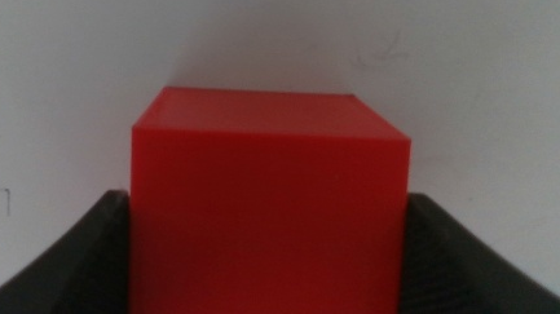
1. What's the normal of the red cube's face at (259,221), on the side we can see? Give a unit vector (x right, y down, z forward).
x=0.11, y=0.23, z=-0.97
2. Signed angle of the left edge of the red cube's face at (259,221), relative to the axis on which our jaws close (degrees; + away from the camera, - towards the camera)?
-2
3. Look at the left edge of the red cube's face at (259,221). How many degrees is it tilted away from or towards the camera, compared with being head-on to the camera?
5° towards the camera
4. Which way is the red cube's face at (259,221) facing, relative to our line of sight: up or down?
down
